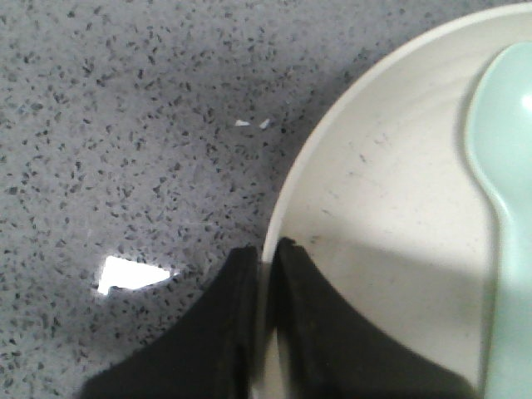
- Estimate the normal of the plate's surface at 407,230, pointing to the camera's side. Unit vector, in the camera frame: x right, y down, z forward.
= [0.06, 0.05, -1.00]
